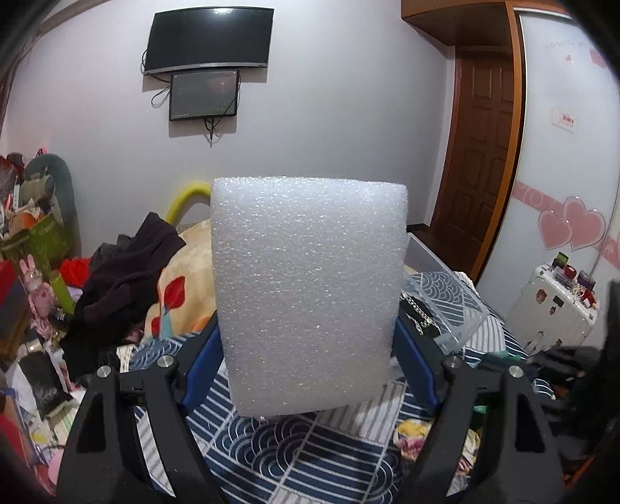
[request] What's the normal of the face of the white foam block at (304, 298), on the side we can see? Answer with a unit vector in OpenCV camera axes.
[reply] (0.20, 0.14, -0.97)
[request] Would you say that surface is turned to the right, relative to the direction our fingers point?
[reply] Yes
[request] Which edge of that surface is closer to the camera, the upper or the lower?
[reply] The upper edge
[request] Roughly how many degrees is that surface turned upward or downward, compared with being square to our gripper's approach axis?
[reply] 7 degrees upward
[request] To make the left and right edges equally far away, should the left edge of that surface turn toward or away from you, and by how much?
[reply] Turn it 11 degrees away from me
